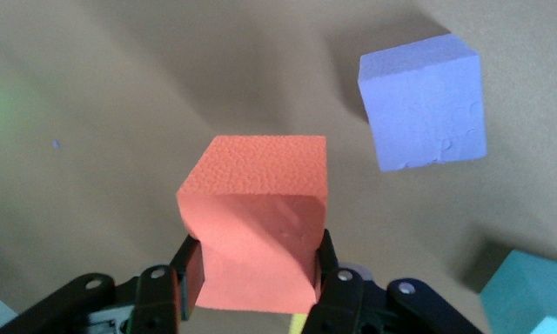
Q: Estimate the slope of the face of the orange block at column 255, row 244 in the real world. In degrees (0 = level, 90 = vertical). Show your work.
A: Normal (right, down, forward): (-0.12, 0.46, -0.88)
Up: (-0.23, 0.53, -0.82)
Result: 8°
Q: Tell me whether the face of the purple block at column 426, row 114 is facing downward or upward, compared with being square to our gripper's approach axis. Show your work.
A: Normal (right, down, forward): (-0.22, 0.53, -0.82)
Fingers: (0.01, -0.20, 0.98)
Result: down
